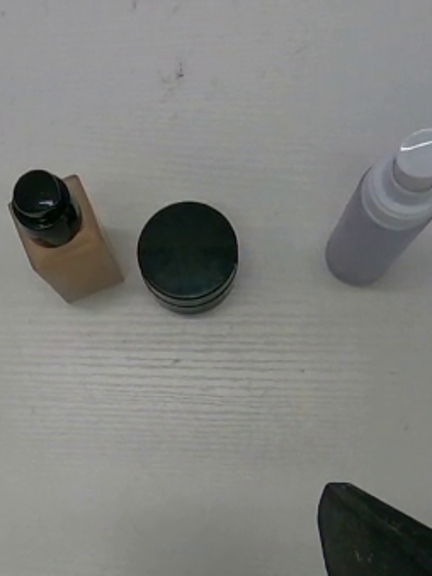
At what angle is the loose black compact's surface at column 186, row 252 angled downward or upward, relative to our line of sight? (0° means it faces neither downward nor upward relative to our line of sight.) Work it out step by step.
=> Normal (right, down, forward): (0.02, -0.24, -0.97)
Result: Upward by 17 degrees
